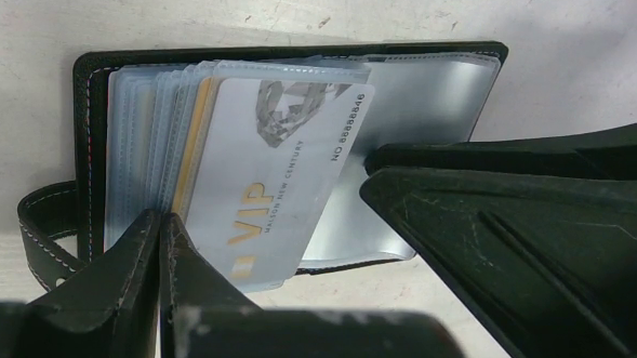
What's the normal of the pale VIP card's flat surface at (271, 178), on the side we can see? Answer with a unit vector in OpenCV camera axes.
x=0.49, y=0.57, z=-0.66
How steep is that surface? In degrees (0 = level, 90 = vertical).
4°
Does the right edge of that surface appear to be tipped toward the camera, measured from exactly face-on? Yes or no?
no
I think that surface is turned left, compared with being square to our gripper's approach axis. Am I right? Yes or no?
no
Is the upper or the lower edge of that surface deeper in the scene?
the lower edge
